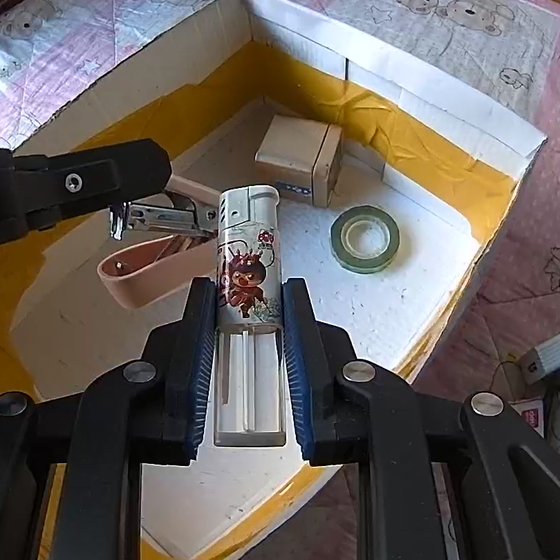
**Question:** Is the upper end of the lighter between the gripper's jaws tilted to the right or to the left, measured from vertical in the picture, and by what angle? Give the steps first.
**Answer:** Ends: upper (248, 185); lower (249, 446)
Result: 0 degrees.

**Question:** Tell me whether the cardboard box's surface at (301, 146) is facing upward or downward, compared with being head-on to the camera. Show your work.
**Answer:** Normal (right, down, forward): x=-0.10, y=-0.33, z=-0.94
Result: Upward.

